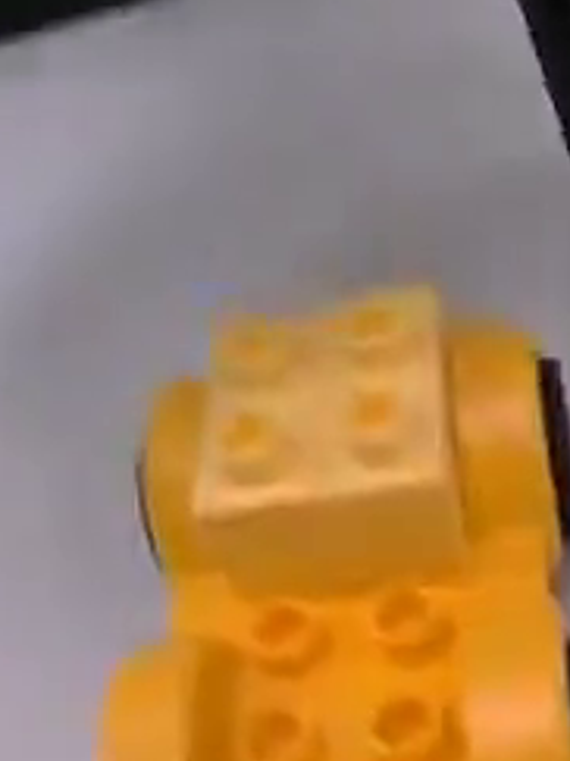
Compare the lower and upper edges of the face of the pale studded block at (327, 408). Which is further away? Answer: upper
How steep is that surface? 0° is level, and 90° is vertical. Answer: 1°
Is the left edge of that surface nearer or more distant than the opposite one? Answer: more distant
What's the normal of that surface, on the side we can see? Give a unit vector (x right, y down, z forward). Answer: x=-0.26, y=-0.69, z=-0.68
